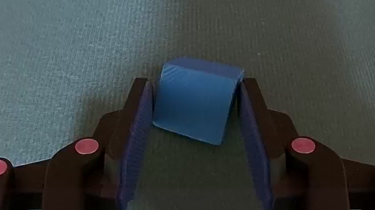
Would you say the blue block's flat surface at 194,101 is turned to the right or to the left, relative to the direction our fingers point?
To the left.

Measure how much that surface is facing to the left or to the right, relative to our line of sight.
14° to the left.

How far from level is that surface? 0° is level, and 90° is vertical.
40°.

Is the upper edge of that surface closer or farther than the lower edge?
Closer.

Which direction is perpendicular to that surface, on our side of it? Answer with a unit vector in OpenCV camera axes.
(-0.25, 0.23, -0.94)

